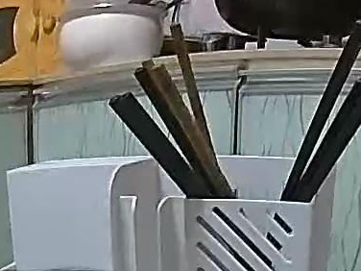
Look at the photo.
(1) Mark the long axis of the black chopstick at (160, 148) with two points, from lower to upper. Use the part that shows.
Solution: (204, 201) and (116, 95)
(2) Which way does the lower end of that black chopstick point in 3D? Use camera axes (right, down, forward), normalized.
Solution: [0.58, 0.75, 0.34]
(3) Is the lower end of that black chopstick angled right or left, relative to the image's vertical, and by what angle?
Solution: 40° right.
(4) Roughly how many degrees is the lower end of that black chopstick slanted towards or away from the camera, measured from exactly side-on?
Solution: 20° away.
